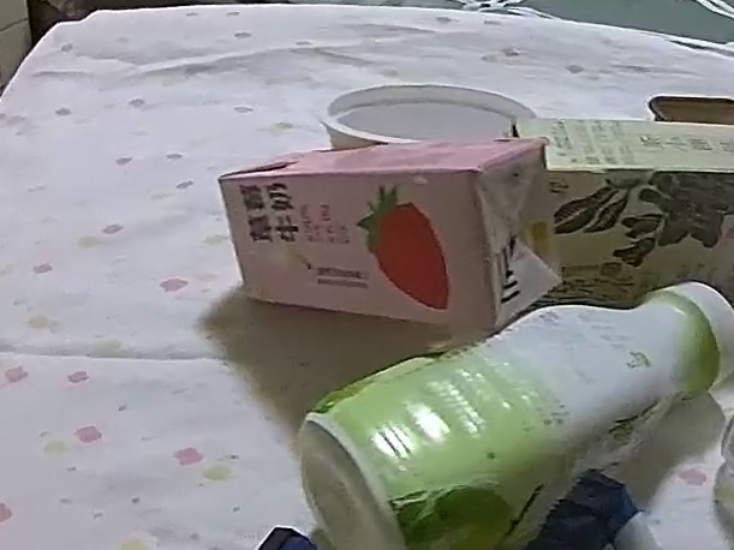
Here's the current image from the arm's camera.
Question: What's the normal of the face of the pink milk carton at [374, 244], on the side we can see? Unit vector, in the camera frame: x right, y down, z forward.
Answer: (-0.69, 0.37, -0.63)

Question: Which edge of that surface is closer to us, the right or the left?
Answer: right

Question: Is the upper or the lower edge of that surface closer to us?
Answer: upper

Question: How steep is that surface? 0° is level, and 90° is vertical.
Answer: 82°

